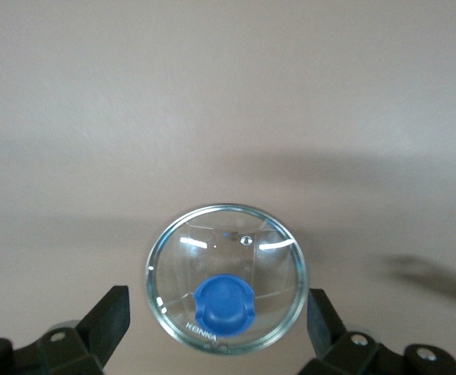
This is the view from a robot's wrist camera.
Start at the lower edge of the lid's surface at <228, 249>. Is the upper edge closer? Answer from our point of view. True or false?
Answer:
True
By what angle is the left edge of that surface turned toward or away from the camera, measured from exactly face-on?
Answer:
1 degree away from the camera
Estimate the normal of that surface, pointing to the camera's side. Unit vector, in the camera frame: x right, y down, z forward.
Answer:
x=-0.02, y=0.14, z=-0.99
